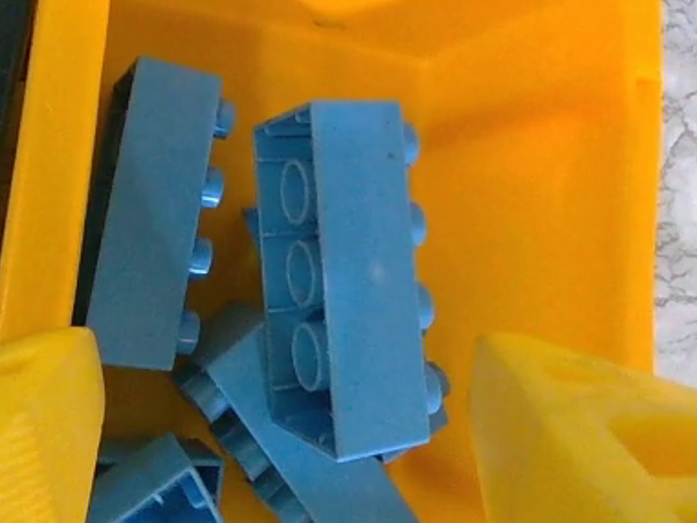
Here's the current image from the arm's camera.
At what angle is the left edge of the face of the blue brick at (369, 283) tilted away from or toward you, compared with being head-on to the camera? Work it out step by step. Normal (right, down, forward): [0.41, 0.02, -0.91]
Result: 26° toward
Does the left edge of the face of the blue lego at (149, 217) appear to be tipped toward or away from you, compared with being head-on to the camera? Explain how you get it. Normal (right, down, forward): [0.49, 0.01, -0.87]
Result: toward
